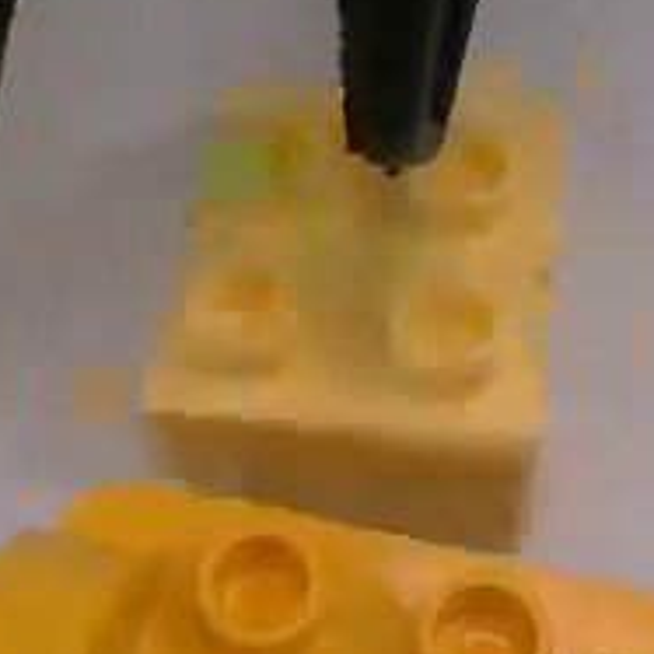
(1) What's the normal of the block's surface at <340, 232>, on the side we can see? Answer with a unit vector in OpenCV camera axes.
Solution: x=-0.04, y=-0.53, z=-0.85
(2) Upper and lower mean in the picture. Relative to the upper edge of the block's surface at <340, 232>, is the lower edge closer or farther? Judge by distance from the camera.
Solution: Closer.
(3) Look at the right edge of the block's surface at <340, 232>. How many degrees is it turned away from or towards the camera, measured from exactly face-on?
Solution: 2° towards the camera.
